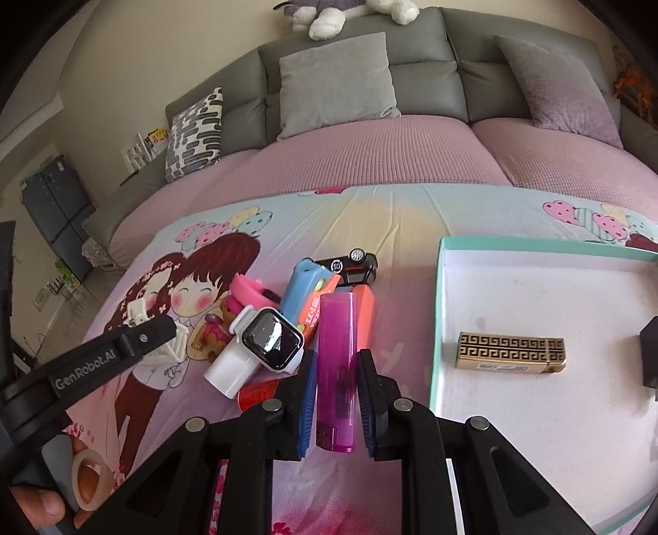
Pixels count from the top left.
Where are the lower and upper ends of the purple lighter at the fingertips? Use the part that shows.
<333, 452> and <338, 292>

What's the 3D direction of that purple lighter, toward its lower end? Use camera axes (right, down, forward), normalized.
[-0.04, 0.91, -0.40]

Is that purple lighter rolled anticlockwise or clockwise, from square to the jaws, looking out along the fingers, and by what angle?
Clockwise by 2°

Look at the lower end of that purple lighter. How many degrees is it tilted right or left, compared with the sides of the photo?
Left by 2°

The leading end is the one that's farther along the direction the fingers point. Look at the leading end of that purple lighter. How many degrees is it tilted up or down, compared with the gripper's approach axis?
Up by 57°

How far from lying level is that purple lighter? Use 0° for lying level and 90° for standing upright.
22°

